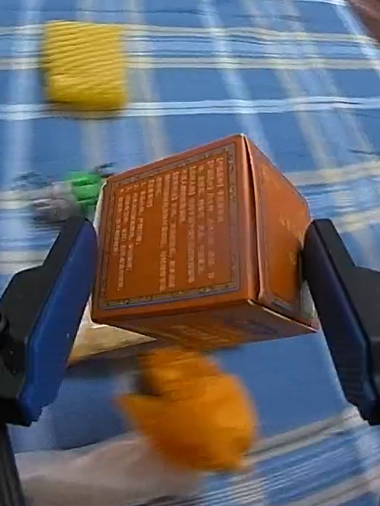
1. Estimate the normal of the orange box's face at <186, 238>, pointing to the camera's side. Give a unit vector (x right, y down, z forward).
[-0.48, -0.34, -0.80]
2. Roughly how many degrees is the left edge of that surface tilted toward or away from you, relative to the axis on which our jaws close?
away by 28 degrees
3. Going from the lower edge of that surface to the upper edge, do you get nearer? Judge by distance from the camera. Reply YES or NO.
NO
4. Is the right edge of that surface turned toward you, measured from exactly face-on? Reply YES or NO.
YES
